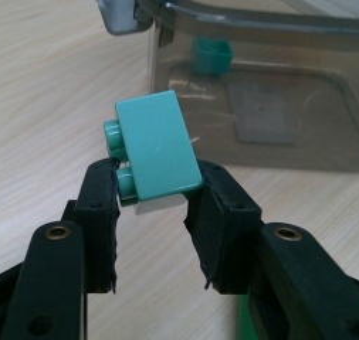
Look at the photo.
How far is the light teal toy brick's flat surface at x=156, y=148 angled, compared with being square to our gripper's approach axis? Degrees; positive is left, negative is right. 0
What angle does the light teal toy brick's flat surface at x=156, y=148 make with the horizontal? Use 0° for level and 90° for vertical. 19 degrees
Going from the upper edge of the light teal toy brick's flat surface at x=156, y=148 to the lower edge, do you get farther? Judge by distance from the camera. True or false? False
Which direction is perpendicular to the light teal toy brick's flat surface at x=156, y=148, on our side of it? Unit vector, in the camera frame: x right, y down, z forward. (0.15, -0.24, -0.96)
